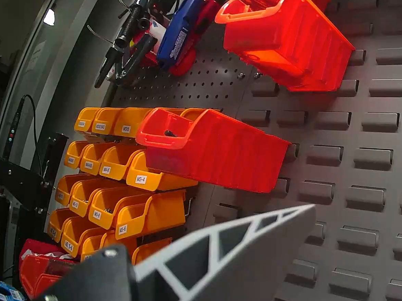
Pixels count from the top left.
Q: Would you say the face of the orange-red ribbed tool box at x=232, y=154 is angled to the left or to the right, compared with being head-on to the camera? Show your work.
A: Normal (right, down, forward): (0.56, 0.24, -0.79)
Result: To the right.
